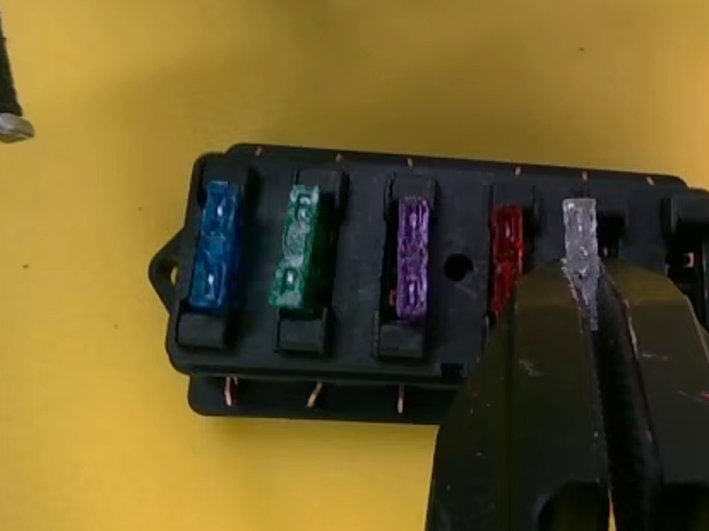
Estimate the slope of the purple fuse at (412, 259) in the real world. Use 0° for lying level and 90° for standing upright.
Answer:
6°
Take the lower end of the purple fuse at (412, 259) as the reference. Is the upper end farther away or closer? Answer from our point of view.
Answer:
farther away
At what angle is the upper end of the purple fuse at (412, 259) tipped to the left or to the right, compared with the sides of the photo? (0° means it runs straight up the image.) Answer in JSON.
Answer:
{"direction": "right", "degrees": 2}
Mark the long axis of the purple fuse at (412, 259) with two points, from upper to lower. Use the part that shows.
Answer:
(415, 198) and (410, 321)
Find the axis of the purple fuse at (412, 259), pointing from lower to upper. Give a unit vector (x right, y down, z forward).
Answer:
x=0.06, y=-0.96, z=0.28
